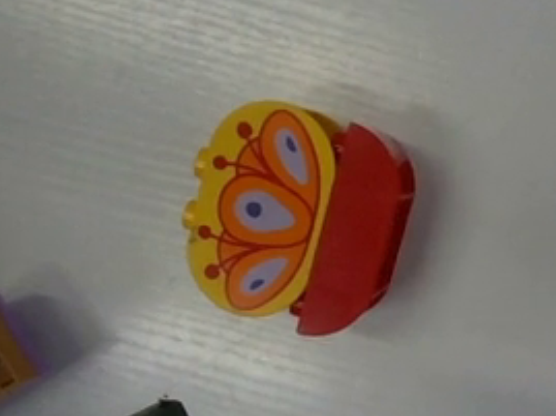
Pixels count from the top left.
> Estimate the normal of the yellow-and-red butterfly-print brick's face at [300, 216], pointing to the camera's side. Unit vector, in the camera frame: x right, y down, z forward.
[-0.31, 0.04, -0.95]
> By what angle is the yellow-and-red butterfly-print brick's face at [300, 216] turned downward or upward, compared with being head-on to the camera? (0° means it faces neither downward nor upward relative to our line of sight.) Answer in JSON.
{"direction": "down", "degrees": 3}
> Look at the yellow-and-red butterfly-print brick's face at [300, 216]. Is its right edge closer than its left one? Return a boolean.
True
